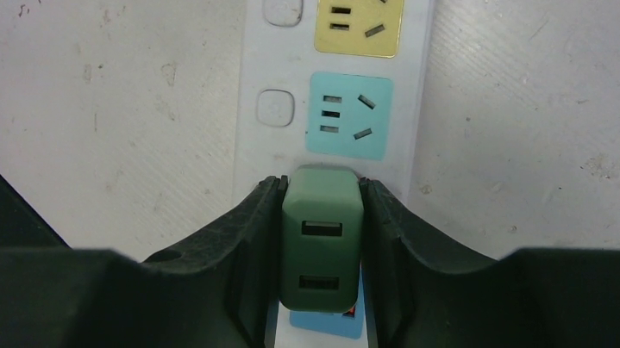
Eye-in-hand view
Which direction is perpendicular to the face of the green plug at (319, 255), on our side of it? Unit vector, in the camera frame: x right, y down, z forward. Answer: [-0.06, 0.21, -0.98]
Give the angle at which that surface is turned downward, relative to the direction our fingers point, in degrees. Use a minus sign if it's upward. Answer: -43
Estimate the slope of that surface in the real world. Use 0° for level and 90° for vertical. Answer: 15 degrees
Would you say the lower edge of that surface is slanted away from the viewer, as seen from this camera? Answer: yes
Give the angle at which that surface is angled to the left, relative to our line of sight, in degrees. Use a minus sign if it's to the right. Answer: 2
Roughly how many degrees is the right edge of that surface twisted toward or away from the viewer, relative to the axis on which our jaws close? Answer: toward the viewer by 1 degree
